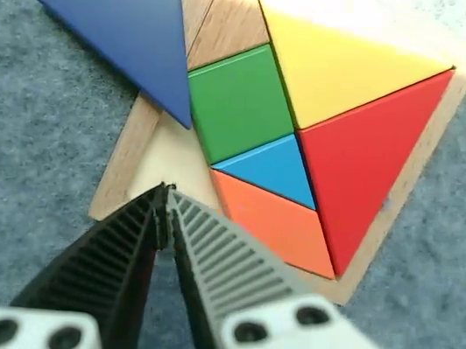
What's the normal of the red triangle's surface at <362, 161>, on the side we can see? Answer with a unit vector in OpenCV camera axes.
x=0.29, y=0.29, z=-0.91
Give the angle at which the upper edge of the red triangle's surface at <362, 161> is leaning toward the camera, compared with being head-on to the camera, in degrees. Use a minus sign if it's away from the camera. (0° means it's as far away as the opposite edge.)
18
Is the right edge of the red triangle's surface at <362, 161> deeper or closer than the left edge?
Deeper.
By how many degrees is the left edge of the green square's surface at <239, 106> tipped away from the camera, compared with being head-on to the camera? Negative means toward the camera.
-16
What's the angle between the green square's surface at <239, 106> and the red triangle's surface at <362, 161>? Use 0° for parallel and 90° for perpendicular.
2°.
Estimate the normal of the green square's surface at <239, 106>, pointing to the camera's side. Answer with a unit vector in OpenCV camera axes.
x=0.26, y=0.28, z=-0.92
